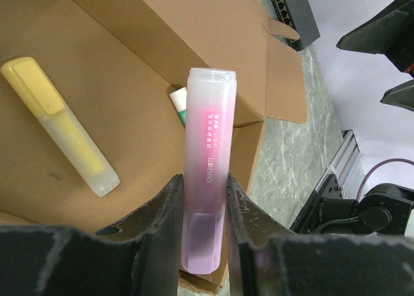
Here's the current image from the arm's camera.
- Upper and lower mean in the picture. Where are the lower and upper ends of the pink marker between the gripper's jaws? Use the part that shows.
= (200, 274) and (214, 69)
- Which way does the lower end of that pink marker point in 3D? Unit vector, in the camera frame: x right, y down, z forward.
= [-0.07, 0.96, 0.27]
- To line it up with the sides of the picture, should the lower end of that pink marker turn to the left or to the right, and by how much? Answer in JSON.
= {"turn": "right", "degrees": 4}
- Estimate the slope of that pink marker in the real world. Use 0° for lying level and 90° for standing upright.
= 21 deg.
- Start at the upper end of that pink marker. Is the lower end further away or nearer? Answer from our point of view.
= Further away.
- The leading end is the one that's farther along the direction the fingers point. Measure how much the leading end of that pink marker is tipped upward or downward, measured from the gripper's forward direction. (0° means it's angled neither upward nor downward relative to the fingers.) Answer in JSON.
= {"direction": "up", "degrees": 55}
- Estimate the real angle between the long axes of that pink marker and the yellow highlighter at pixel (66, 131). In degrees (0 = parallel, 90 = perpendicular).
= 31 deg.
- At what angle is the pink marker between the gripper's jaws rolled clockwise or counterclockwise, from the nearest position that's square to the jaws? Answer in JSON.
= {"direction": "CW", "degrees": 5}
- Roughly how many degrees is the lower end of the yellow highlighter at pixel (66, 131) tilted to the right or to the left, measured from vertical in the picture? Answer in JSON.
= {"direction": "right", "degrees": 36}
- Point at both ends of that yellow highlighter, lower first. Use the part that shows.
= (110, 191) and (15, 59)
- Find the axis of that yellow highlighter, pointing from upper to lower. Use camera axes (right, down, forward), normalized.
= [0.44, 0.84, 0.32]
